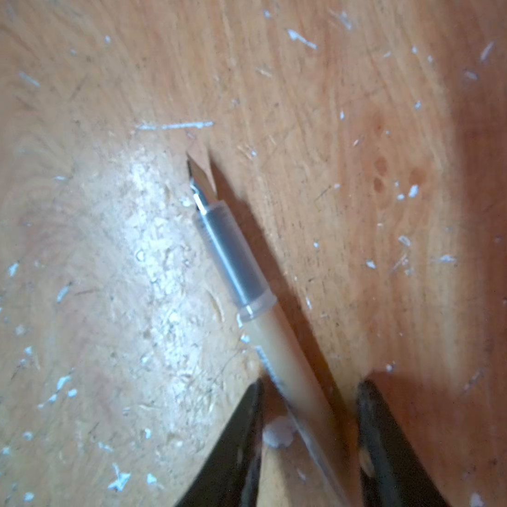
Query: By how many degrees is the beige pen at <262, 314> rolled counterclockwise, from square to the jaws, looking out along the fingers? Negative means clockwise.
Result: 29
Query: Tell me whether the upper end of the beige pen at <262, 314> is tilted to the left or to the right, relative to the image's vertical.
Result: left
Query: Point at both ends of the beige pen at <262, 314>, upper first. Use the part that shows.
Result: <182, 159> and <357, 499>
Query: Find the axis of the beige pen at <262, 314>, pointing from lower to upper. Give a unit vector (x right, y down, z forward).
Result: x=-0.48, y=-0.88, z=-0.06
